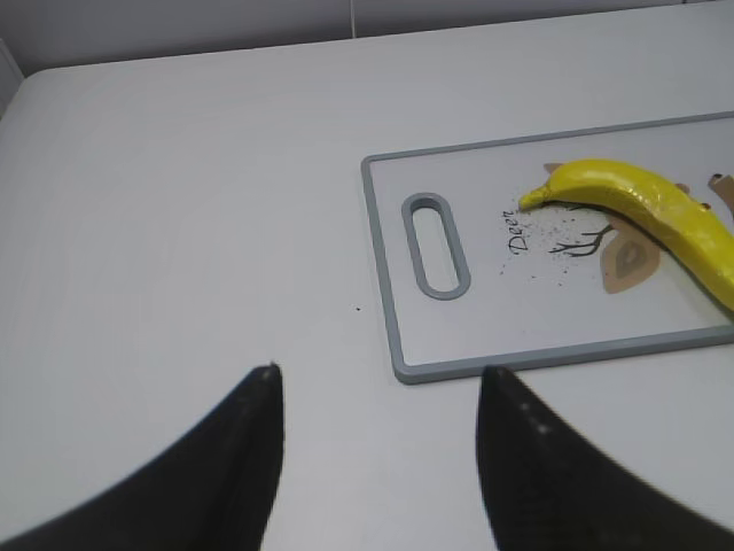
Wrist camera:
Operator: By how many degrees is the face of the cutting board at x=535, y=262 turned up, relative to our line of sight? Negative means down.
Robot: 40
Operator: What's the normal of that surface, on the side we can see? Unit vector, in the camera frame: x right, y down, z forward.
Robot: x=-0.08, y=-0.62, z=-0.78
